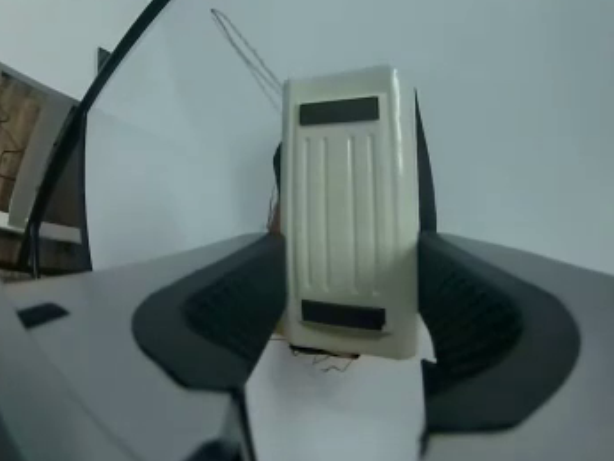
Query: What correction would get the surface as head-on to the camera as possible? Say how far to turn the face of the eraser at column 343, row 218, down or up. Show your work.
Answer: Normal (right, down, forward): [-0.39, 0.15, -0.91]
Result: Turn it 7° up.
